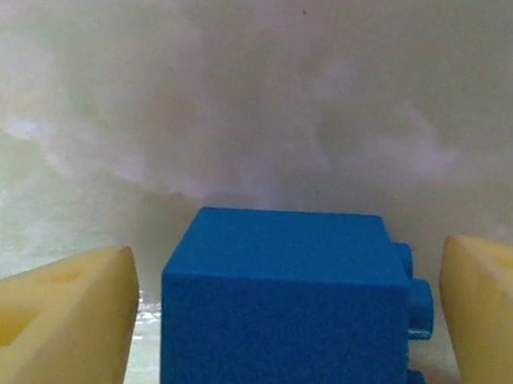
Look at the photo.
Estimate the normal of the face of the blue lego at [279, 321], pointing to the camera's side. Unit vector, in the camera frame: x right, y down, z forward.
x=-0.08, y=0.18, z=-0.98
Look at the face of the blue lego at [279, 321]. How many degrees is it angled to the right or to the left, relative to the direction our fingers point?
1 degree to the left.
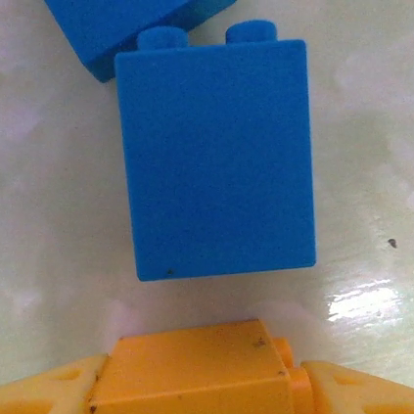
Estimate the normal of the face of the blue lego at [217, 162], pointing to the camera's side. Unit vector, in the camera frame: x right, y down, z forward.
x=0.02, y=0.06, z=-1.00
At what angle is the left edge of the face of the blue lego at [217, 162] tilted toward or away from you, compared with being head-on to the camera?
3 degrees toward me.
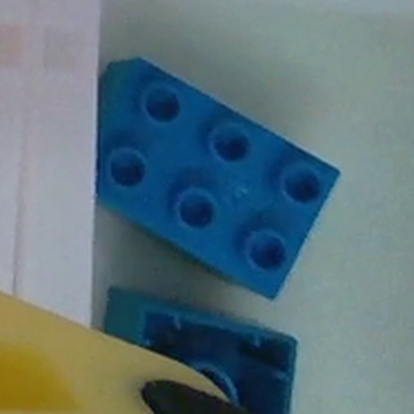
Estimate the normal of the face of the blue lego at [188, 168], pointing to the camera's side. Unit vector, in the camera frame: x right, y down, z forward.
x=0.40, y=0.08, z=-0.91
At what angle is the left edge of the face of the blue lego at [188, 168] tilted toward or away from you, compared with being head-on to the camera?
23 degrees toward me.
